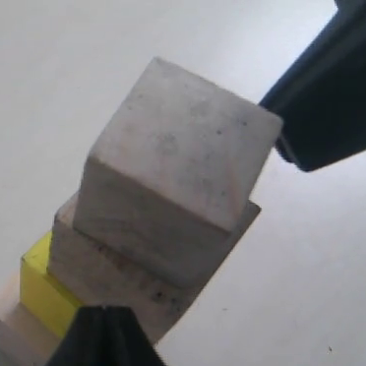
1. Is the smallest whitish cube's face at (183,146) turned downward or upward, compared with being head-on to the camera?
Upward
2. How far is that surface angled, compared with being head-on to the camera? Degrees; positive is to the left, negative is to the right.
-14
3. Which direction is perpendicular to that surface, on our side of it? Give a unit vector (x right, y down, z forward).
[0.20, -0.52, -0.83]
